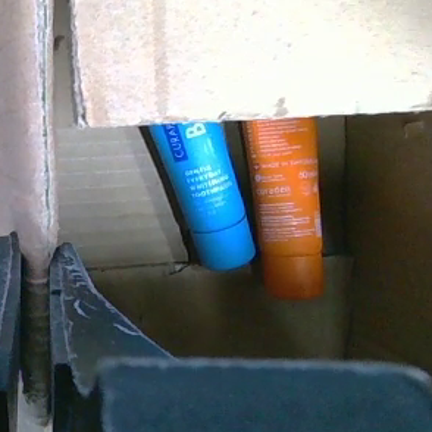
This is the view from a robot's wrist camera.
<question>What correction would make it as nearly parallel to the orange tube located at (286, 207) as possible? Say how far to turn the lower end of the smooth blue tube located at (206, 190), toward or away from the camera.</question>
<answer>turn it 6 deg toward the camera</answer>
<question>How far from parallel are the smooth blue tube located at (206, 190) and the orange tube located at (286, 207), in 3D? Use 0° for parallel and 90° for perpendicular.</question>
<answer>12 deg</answer>
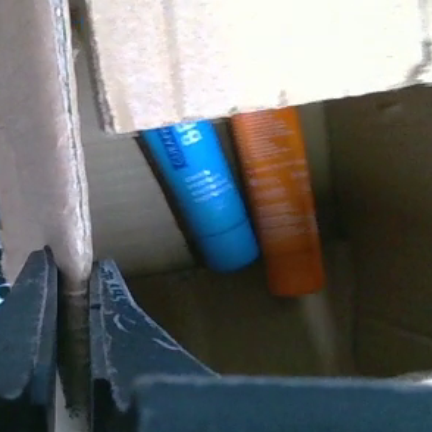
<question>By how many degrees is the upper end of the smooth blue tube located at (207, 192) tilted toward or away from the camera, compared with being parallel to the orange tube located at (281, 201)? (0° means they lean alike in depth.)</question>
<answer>8 deg toward the camera</answer>
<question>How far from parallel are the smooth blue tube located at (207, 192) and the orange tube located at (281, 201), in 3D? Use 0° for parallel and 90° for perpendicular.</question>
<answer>11 deg</answer>
